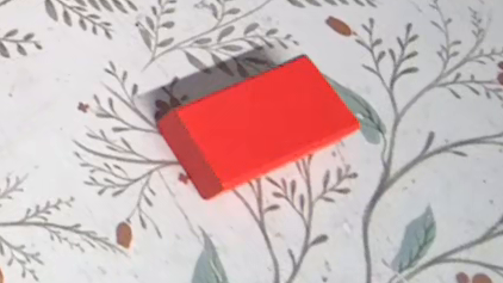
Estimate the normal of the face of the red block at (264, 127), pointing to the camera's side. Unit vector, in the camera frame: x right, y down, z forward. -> (0.48, -0.35, -0.80)
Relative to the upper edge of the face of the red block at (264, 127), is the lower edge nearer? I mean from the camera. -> yes
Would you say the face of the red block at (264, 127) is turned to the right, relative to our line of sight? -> yes
